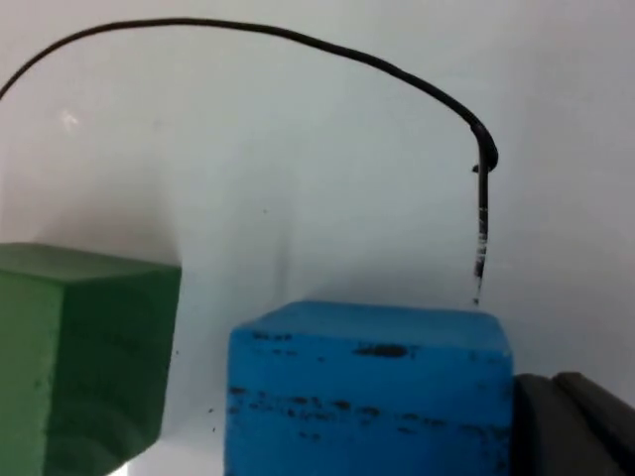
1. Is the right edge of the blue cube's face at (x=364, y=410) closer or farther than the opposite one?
closer
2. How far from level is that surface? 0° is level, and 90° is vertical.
2 degrees
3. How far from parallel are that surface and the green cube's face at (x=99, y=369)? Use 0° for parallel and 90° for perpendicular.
90 degrees
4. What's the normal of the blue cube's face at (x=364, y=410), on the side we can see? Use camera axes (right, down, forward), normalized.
[-0.25, -0.06, -0.97]
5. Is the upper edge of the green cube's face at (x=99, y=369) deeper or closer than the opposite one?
closer
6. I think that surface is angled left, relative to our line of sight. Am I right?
nope
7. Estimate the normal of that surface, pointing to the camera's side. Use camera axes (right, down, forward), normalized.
[0.95, 0.13, -0.27]
